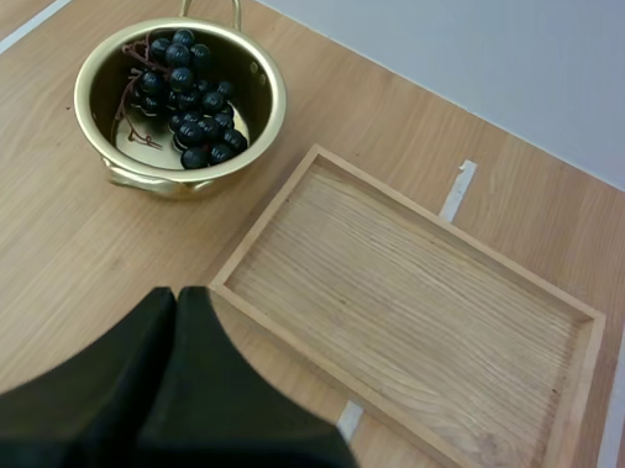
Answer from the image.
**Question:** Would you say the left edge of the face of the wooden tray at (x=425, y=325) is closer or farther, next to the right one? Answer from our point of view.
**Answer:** Closer

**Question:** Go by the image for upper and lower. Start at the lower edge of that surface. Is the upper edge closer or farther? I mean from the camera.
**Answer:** Farther

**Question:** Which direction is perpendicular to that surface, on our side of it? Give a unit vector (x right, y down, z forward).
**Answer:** x=0.22, y=-0.39, z=-0.89

